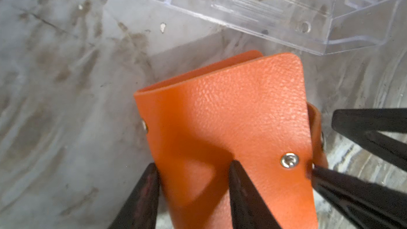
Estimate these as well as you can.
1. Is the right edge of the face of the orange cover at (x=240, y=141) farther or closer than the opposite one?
Farther.
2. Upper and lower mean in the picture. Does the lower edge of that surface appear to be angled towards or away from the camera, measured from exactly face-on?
Away from the camera.
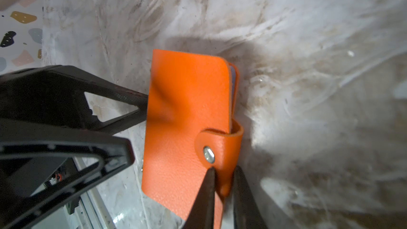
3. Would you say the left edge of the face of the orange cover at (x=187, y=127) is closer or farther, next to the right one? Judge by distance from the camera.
Farther.
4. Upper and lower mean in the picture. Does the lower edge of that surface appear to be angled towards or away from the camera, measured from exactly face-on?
Away from the camera.
